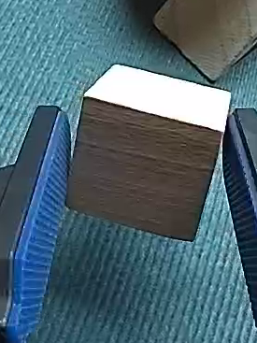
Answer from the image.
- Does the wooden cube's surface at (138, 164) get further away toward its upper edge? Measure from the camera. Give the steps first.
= Normal (right, down, forward): x=-0.22, y=0.42, z=-0.88
Result: Nope.
